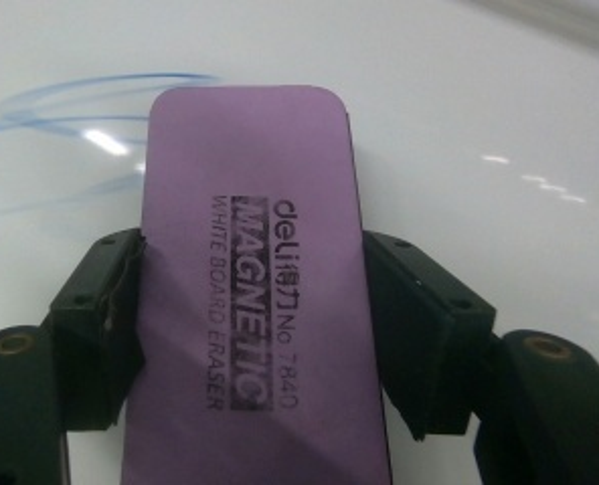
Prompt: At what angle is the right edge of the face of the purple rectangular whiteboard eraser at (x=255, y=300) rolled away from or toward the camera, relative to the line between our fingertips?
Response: toward by 4 degrees

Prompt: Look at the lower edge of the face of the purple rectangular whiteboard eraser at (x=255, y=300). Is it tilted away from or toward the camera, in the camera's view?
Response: toward

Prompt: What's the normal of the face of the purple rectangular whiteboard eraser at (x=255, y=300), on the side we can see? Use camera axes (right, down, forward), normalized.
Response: x=0.14, y=-0.29, z=-0.95

